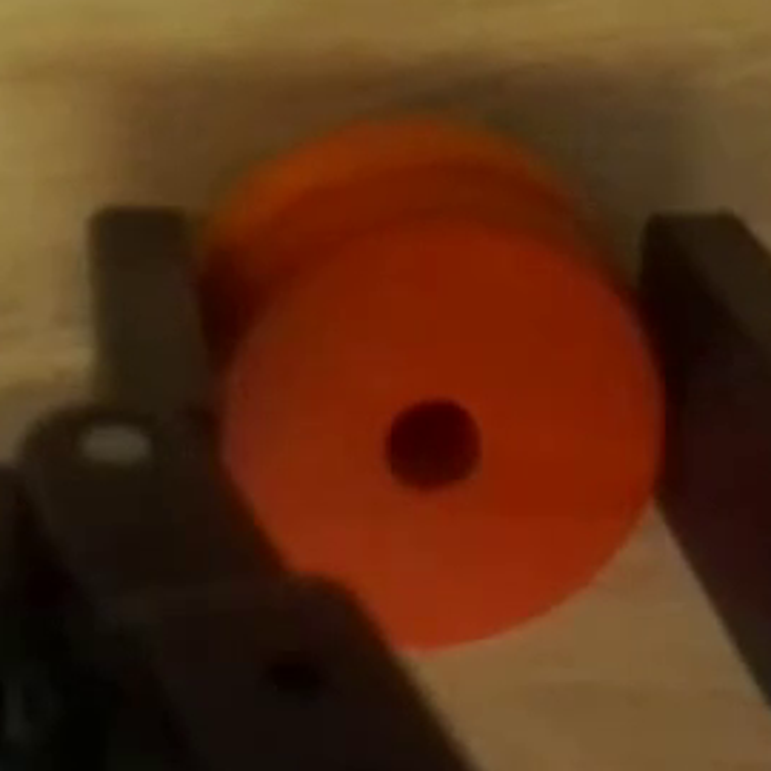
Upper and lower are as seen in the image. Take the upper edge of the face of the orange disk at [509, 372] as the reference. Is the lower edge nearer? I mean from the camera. Nope
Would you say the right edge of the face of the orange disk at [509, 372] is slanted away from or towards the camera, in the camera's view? Away
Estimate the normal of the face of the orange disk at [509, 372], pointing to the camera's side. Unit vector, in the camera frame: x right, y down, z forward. x=0.13, y=0.41, z=-0.91
